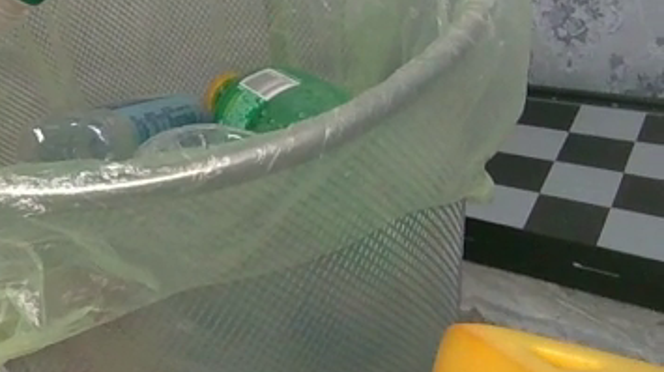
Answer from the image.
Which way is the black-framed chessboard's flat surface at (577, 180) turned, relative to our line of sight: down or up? Up
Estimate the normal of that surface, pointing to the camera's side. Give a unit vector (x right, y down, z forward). x=-0.08, y=-0.79, z=-0.61
